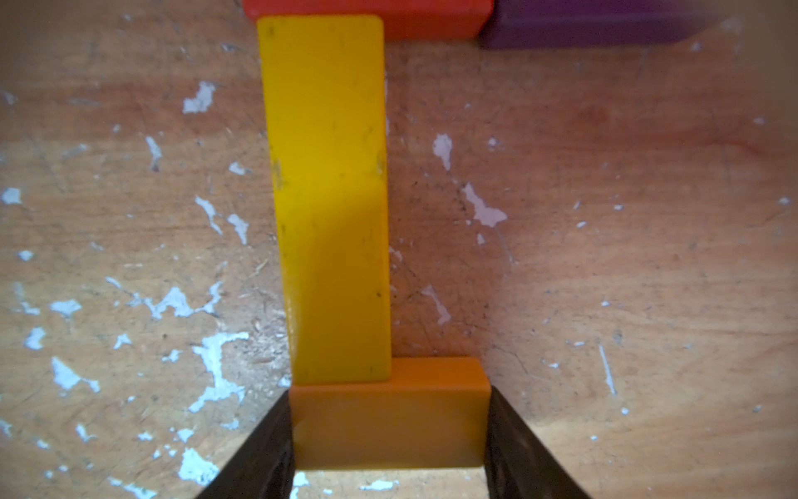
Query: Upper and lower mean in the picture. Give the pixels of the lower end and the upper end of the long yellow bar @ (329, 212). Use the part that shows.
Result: (344, 386) and (311, 10)
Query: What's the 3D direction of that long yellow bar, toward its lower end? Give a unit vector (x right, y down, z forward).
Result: [0.05, 0.98, 0.21]
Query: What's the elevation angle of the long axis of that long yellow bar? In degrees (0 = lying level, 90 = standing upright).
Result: 1 deg
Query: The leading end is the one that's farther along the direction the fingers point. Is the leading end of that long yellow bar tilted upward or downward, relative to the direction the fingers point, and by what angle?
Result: 75 deg up
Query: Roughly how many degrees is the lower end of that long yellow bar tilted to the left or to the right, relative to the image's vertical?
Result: 5 deg right
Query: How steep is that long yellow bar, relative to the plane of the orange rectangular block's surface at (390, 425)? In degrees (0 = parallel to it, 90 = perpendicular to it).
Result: 2 deg
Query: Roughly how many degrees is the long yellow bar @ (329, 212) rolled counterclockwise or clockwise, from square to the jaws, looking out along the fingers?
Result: 3 deg CCW
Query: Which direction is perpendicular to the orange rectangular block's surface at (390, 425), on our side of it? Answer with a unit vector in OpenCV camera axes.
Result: [0.06, 0.17, -0.98]
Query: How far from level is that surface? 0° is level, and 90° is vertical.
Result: 3 deg
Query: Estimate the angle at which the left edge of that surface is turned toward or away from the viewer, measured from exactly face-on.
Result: 2 deg toward
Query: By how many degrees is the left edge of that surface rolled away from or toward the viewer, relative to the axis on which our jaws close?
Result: 2 deg toward
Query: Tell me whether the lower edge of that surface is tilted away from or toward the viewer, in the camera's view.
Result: away
